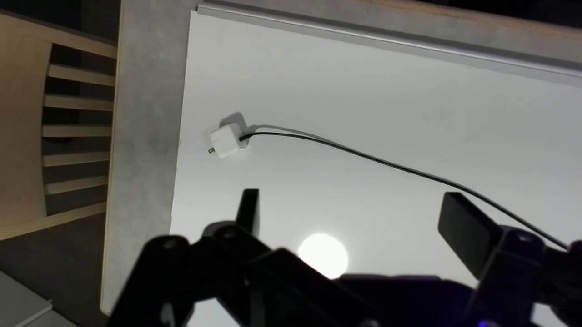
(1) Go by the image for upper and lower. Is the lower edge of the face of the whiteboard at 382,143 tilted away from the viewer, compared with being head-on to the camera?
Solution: Yes
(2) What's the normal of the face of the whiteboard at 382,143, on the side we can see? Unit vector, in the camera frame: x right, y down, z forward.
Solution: [-0.37, 0.21, -0.91]
